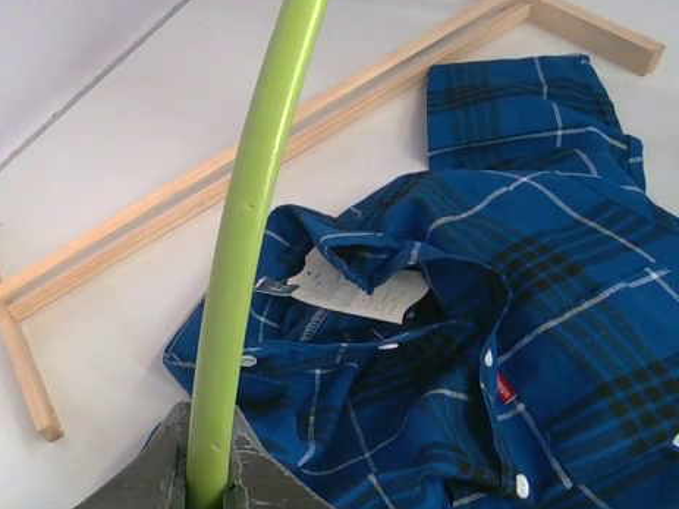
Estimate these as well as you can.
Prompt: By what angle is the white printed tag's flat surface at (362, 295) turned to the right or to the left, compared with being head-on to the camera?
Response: 19° left

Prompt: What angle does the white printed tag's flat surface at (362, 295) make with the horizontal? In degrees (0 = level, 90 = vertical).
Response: 14°

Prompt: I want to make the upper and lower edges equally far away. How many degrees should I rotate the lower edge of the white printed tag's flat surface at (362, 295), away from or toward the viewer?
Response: turn it 34° away from the viewer

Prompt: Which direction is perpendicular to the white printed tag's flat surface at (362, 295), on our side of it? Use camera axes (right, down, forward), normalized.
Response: x=-0.31, y=-0.59, z=-0.74

